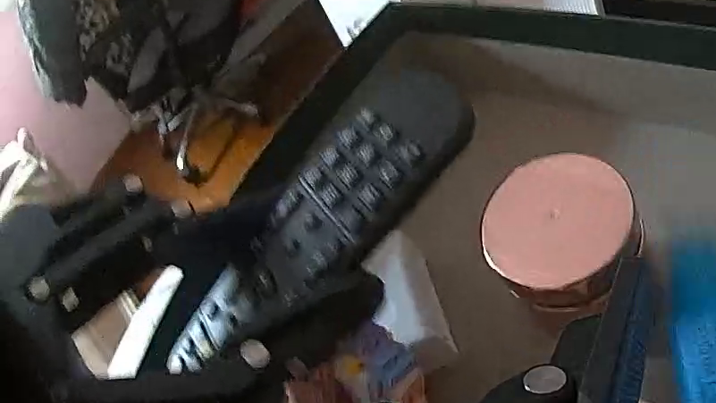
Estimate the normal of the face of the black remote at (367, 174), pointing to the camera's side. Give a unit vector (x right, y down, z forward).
x=-0.47, y=-0.42, z=-0.78
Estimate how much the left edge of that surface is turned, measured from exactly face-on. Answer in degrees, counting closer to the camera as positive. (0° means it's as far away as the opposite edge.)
-30
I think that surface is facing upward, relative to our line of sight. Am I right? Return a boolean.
true
